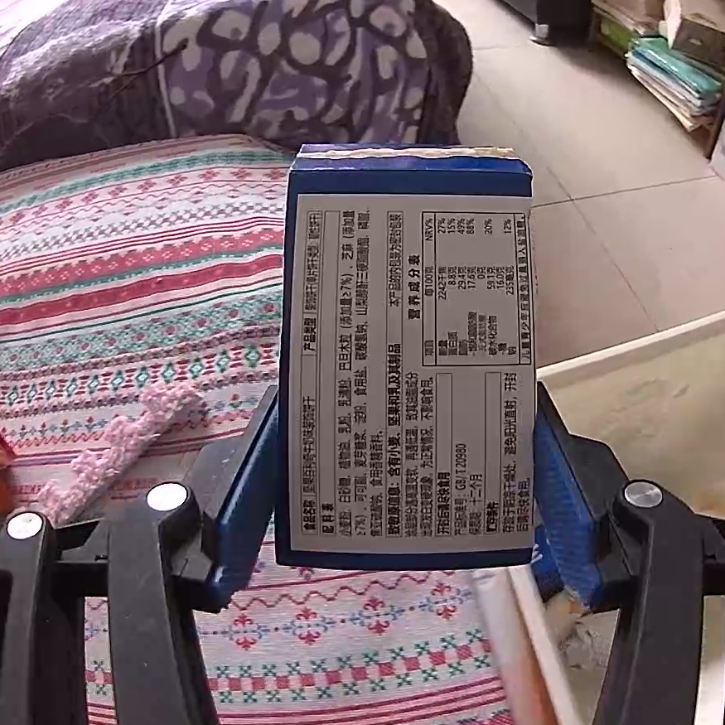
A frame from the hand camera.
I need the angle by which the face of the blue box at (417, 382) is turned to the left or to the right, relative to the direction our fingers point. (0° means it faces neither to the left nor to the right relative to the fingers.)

To the right by 3°.

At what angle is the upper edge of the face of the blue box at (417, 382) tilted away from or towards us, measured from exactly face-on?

0°.

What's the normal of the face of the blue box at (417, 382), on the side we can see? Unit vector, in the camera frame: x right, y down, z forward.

[-0.03, -0.04, -1.00]

